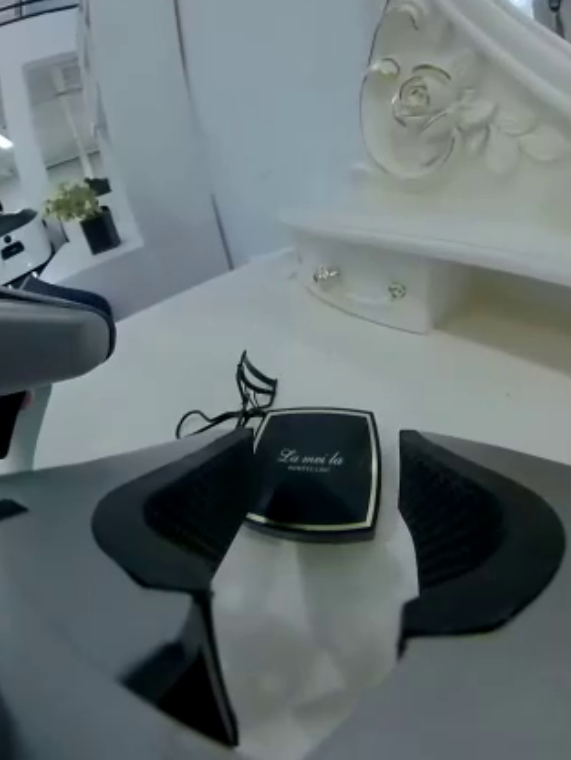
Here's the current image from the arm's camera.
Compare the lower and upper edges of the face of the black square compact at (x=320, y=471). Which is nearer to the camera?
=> the lower edge
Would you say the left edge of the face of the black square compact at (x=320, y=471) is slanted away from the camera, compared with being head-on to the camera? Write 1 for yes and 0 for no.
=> 1
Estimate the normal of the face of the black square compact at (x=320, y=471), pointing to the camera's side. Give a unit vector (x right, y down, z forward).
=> x=-0.20, y=-0.67, z=-0.72
